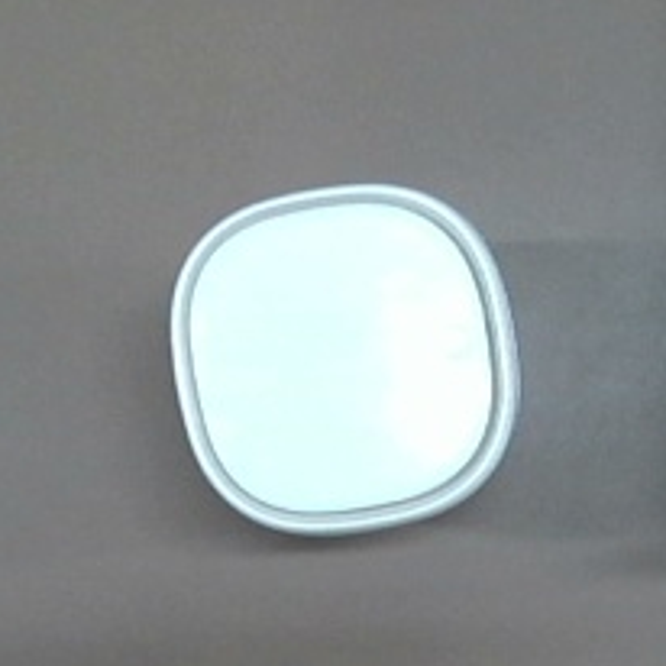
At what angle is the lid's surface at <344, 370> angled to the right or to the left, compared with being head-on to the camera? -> Left by 7 deg.
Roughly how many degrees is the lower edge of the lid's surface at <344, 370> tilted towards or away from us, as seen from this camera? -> Towards by 6 deg.
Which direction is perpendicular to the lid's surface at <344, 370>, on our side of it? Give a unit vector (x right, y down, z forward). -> [-0.14, -0.12, -0.98]
